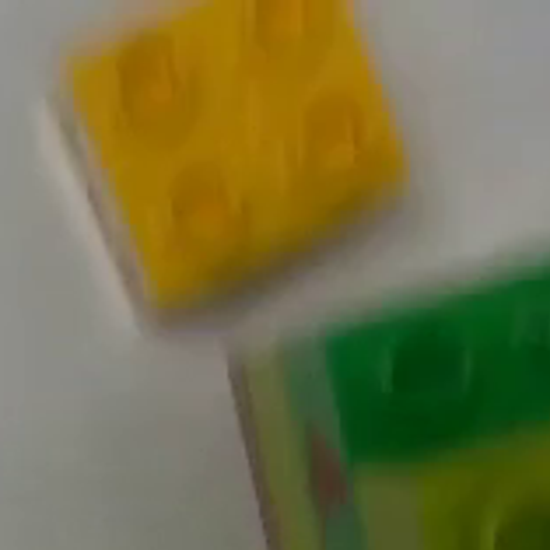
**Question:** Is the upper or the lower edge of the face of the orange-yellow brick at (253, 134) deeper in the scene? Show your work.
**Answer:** Normal (right, down, forward): (0.18, -0.13, -0.97)
Result: the upper edge

